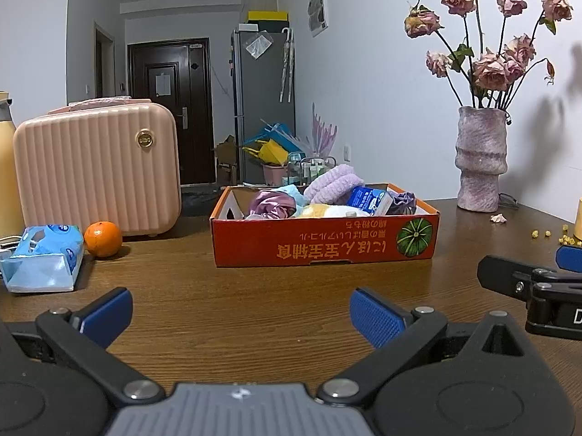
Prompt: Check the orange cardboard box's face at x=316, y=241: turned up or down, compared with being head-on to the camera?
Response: down

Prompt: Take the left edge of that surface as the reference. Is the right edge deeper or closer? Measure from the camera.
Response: deeper

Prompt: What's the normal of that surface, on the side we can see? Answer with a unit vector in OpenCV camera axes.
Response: x=0.07, y=0.34, z=-0.94

